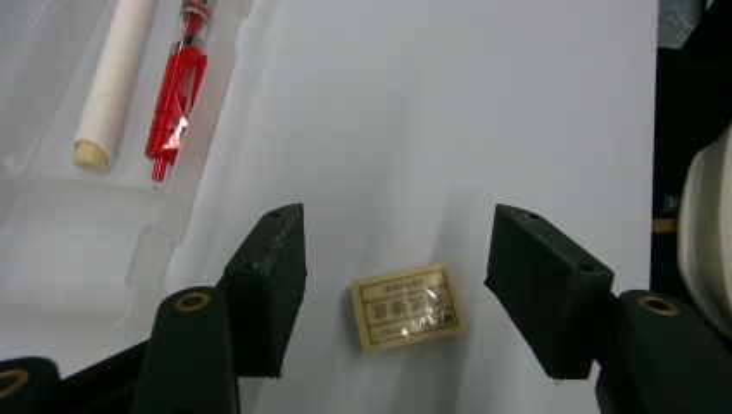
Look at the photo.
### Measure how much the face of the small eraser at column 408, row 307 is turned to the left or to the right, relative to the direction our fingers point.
left by 1°

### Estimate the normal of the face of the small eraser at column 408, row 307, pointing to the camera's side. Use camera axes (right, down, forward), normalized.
(-0.01, -0.25, -0.97)

